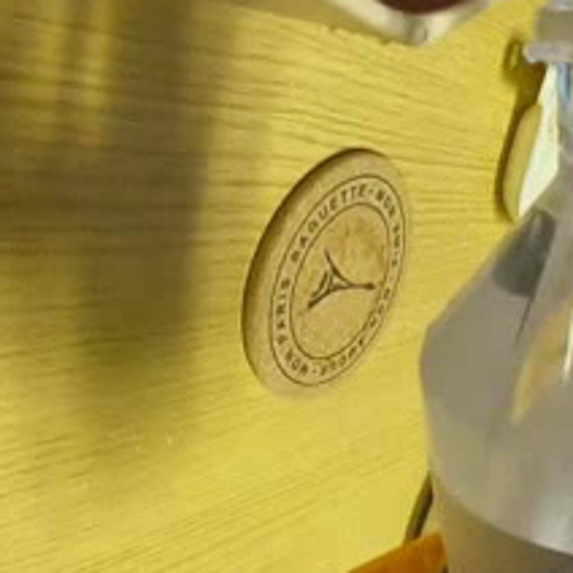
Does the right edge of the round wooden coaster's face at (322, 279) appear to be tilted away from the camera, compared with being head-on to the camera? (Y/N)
Y
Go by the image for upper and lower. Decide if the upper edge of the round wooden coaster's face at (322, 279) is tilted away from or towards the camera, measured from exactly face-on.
Towards the camera.
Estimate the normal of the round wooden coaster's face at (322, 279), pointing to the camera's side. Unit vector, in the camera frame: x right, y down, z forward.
x=0.78, y=0.24, z=-0.57
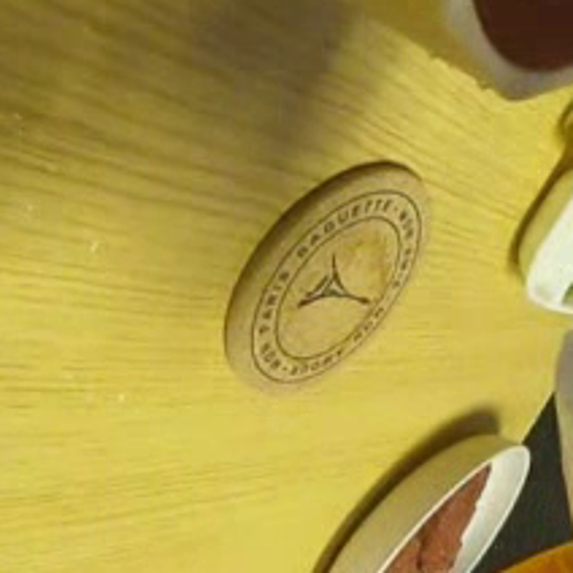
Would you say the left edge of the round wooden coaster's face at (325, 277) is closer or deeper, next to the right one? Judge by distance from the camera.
Closer.
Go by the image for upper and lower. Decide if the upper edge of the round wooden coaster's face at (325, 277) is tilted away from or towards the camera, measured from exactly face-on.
Towards the camera.
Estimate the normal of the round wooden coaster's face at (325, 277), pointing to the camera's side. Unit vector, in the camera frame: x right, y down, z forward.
x=0.69, y=0.46, z=-0.56
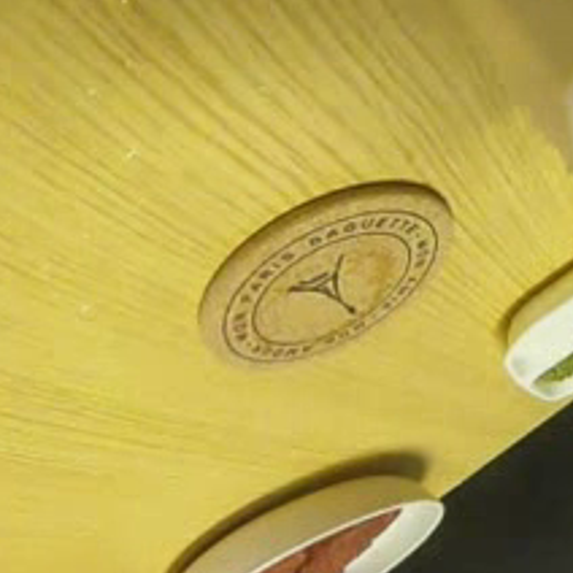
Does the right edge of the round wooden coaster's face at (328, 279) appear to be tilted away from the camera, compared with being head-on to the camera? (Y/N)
Y
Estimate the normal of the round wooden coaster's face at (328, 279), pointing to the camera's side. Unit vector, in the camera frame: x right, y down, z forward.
x=0.46, y=0.71, z=-0.53
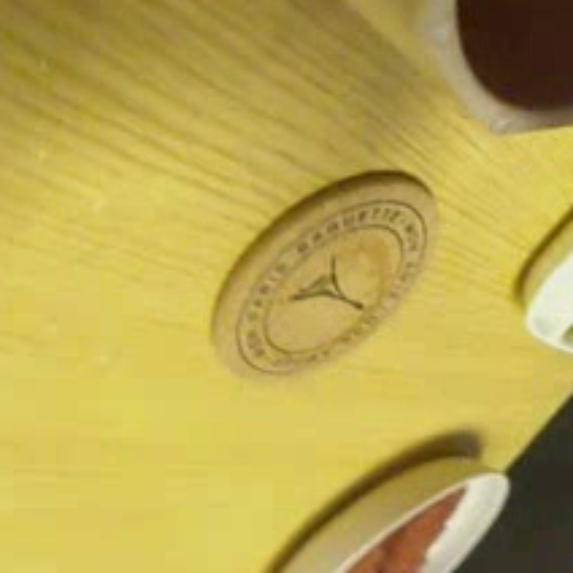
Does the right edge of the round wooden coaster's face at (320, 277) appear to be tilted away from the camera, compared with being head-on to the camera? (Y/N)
Y
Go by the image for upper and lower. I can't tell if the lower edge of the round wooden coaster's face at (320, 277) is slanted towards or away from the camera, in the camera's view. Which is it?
Away from the camera.
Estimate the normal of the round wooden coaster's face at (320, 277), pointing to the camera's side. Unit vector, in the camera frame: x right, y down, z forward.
x=0.58, y=0.58, z=-0.57
